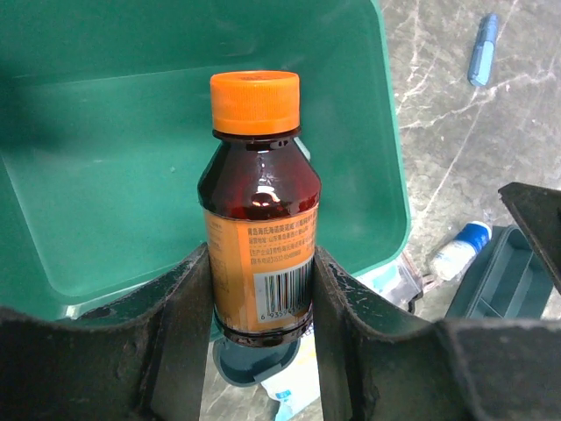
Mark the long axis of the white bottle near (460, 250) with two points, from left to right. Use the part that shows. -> (435, 275) and (487, 225)
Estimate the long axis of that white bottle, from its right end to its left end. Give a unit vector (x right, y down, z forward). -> [-0.77, 0.58, -0.25]
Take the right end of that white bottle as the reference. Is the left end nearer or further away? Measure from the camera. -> nearer
